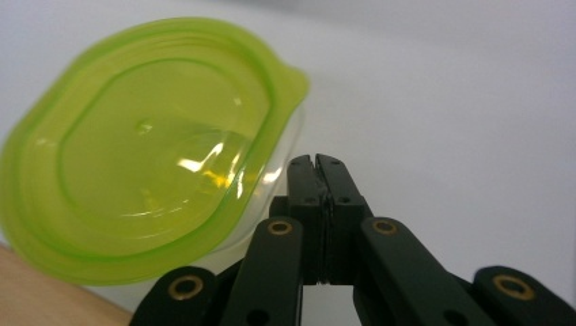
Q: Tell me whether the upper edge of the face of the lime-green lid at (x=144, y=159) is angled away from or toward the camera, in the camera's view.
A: away
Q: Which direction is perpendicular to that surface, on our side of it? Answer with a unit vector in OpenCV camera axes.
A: [-0.05, -0.36, -0.93]
